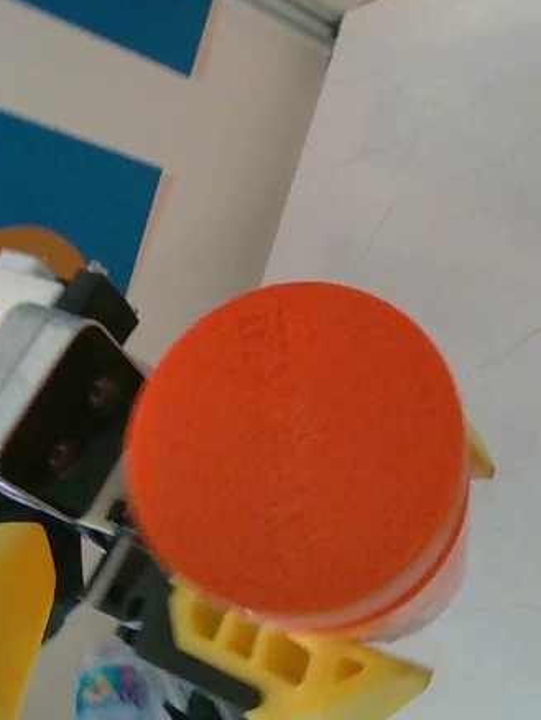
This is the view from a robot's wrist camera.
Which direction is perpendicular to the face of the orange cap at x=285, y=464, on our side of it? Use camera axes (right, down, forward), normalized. (-0.25, -0.37, -0.89)
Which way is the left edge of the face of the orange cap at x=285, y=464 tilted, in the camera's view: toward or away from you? Away
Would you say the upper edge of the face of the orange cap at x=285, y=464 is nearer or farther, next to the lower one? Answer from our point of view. Farther
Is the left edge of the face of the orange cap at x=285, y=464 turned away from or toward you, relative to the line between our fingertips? Away
